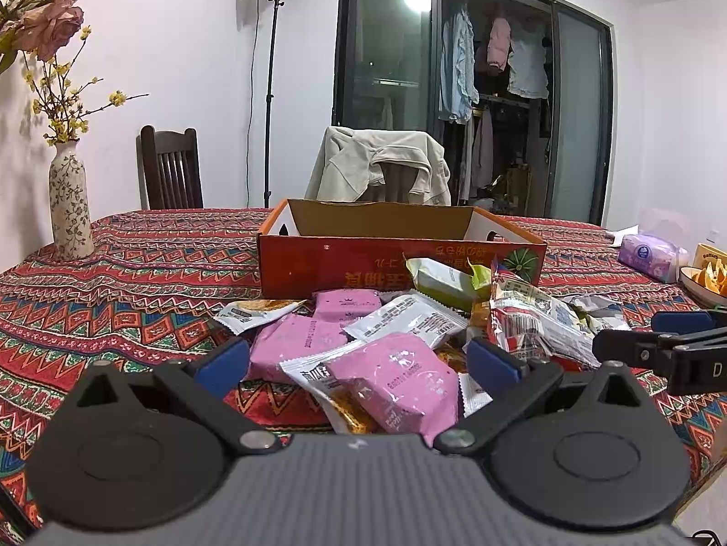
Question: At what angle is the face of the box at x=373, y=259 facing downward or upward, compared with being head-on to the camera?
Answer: Downward by 21°.

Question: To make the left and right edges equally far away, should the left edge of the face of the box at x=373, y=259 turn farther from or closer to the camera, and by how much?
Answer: Turn it farther from the camera by 8°.

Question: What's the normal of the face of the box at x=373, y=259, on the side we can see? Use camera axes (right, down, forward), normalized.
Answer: (0.10, 0.40, -0.91)

